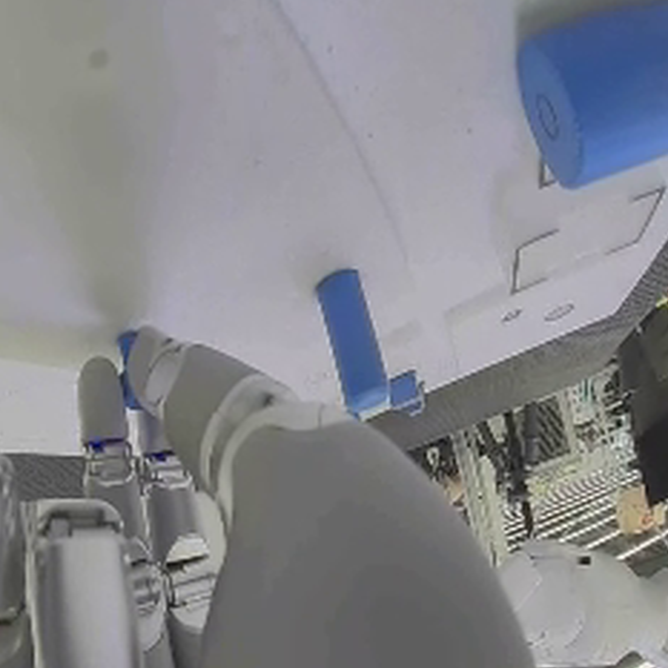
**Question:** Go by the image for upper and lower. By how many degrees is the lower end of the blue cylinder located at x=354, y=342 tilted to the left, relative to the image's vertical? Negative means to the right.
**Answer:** -16

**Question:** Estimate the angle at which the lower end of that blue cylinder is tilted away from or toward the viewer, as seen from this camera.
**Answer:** Toward by 23 degrees.

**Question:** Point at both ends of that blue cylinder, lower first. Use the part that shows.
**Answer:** x=373, y=412 and x=333, y=273

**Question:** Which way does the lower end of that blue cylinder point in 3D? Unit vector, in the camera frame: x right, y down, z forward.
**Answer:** (0.30, 0.86, -0.41)

